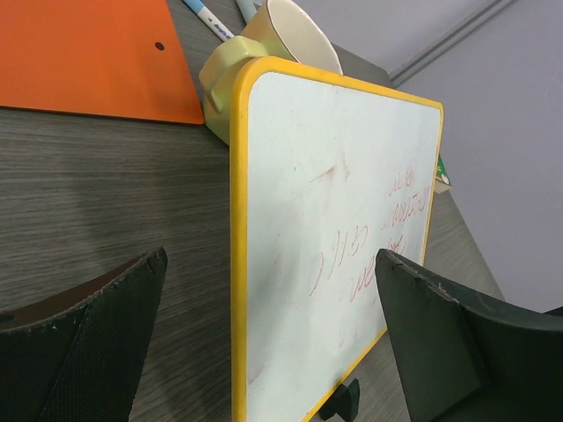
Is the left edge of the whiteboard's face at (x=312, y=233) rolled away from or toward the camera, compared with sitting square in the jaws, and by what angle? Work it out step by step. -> Normal (right, down, forward): x=0.79, y=0.17, z=-0.59
Line between the fingertips: x=1.00, y=0.00, z=0.01
Result: 52 degrees toward
